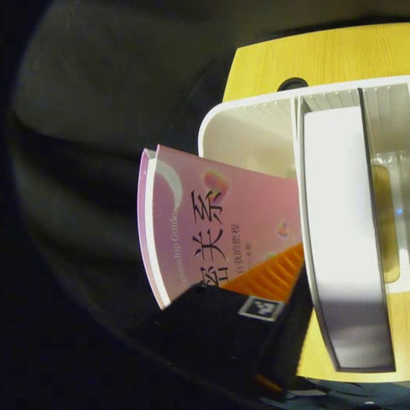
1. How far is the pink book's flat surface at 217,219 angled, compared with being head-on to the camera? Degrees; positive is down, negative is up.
5
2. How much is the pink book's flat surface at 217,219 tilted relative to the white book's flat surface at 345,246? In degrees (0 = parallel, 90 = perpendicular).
77 deg
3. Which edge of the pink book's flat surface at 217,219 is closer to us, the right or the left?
the left edge
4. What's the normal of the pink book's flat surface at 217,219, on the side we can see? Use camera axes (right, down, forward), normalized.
x=0.57, y=0.04, z=-0.82
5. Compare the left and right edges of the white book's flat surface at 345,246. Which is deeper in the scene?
the left edge
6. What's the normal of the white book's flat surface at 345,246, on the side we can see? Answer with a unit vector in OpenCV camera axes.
x=-0.67, y=0.03, z=-0.74
